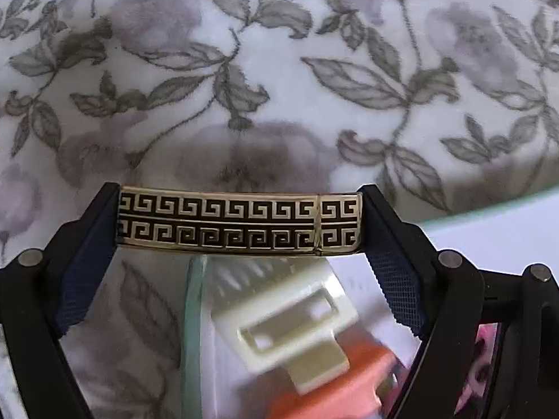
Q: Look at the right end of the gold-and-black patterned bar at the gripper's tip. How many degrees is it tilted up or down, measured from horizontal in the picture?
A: down by 2°
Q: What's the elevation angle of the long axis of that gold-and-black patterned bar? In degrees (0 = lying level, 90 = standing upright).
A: 3°
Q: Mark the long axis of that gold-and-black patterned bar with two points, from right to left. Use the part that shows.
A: column 365, row 224 and column 116, row 215
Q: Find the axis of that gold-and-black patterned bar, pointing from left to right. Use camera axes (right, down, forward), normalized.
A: (1.00, 0.02, 0.08)
